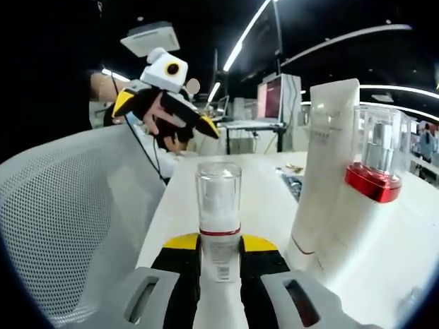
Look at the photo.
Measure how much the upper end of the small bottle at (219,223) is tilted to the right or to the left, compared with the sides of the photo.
1° to the left
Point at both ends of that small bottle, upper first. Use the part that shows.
(218,162) and (220,282)
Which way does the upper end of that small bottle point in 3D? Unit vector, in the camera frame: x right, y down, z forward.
(-0.02, -1.00, -0.01)
